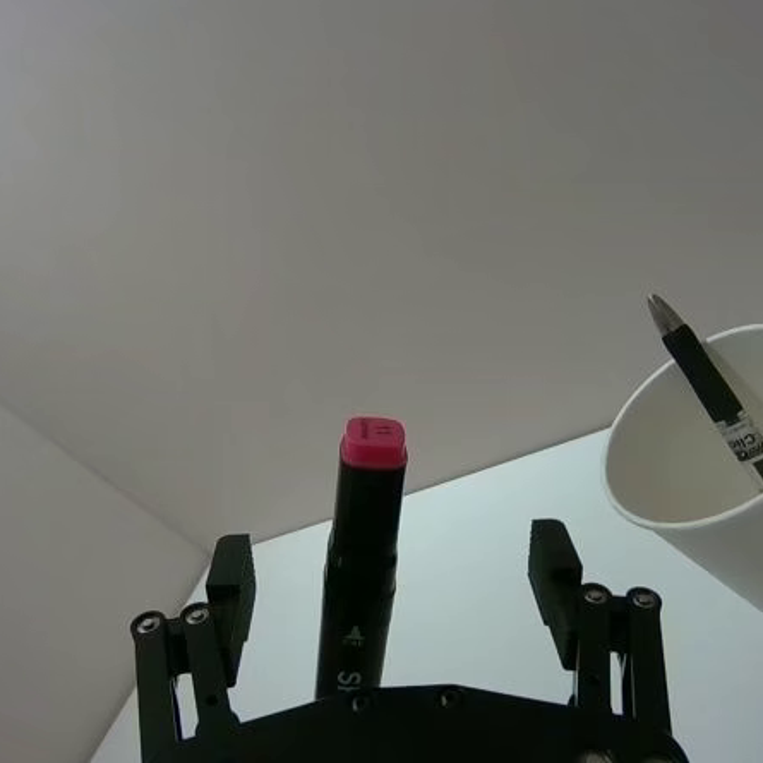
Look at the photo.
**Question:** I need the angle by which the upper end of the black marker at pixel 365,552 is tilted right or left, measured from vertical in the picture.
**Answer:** 6° right

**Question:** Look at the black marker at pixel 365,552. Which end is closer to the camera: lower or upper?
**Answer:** upper

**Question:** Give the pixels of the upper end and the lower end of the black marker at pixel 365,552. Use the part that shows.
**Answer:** 380,417 and 348,701

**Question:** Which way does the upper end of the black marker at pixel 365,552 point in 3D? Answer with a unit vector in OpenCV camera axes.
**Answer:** (0.10, -0.93, -0.35)

